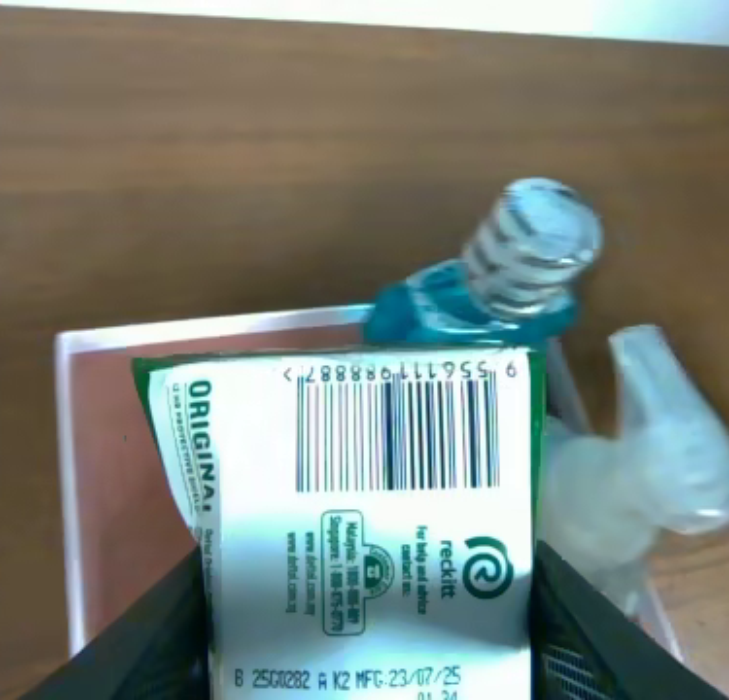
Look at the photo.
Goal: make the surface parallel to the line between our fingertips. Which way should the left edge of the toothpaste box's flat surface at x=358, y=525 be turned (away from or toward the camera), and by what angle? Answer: 0 degrees
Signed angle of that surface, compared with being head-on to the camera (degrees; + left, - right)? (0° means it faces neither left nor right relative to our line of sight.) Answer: 2
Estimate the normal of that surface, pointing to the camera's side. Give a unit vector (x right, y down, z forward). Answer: [-0.02, -0.07, -1.00]
